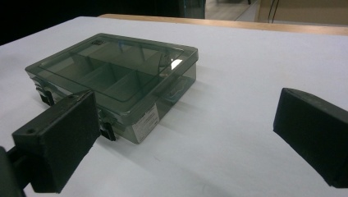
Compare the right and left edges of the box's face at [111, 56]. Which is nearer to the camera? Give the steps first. Normal (right, down, forward): x=-0.09, y=-0.78, z=-0.63
Result: the right edge
